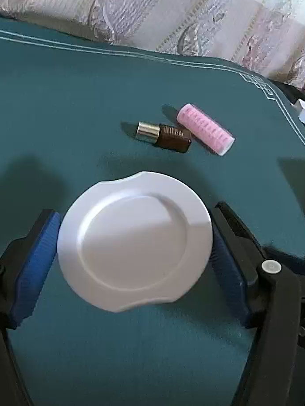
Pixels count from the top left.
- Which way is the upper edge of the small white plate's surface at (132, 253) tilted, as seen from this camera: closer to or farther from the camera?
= farther
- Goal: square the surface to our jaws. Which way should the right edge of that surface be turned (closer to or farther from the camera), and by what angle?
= turn it farther from the camera by 10 deg
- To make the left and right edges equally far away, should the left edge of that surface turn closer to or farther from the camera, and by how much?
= turn it closer to the camera by 9 deg
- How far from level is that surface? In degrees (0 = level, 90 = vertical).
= 26 deg
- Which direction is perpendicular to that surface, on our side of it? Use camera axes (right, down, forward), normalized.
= [-0.10, -0.41, -0.91]
